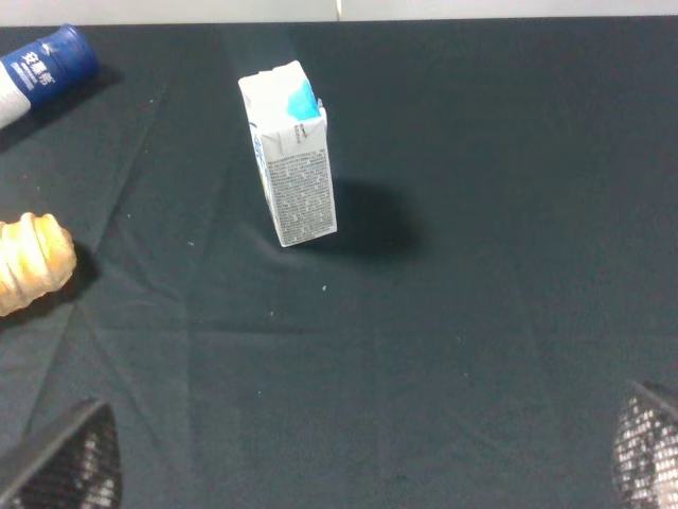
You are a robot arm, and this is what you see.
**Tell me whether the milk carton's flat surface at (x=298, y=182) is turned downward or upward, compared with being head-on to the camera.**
downward

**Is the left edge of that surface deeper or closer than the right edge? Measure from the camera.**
closer

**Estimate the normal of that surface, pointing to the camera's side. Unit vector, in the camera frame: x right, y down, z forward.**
x=0.30, y=0.74, z=-0.59

